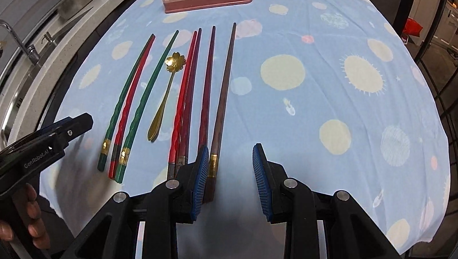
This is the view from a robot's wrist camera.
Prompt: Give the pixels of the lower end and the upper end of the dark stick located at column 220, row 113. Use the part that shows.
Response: column 208, row 203 and column 235, row 22

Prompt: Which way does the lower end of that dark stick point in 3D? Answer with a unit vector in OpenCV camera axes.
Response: x=-0.11, y=0.91, z=-0.41

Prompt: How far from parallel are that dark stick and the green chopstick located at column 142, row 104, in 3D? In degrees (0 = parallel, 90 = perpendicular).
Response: 1 degree.

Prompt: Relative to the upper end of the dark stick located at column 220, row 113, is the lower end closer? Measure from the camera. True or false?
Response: True.

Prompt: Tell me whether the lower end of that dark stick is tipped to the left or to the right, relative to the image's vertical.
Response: To the left.

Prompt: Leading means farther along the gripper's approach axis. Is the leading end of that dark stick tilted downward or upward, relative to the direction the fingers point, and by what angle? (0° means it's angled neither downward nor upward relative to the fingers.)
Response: Upward by 44 degrees.

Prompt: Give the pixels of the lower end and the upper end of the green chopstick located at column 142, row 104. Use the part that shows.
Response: column 117, row 182 and column 178, row 30

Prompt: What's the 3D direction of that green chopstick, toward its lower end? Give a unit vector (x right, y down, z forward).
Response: x=-0.13, y=0.91, z=-0.40

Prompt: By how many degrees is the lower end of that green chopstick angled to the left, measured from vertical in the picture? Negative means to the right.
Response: 22

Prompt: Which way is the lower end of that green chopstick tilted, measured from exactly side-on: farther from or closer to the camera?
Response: Closer to the camera.

